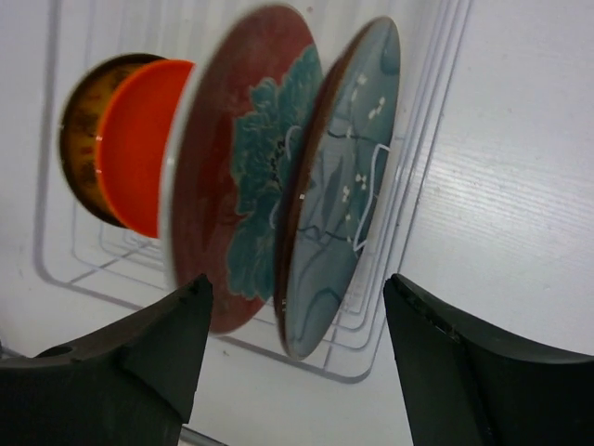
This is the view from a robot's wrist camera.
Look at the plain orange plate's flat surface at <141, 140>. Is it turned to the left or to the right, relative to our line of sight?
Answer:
To the right
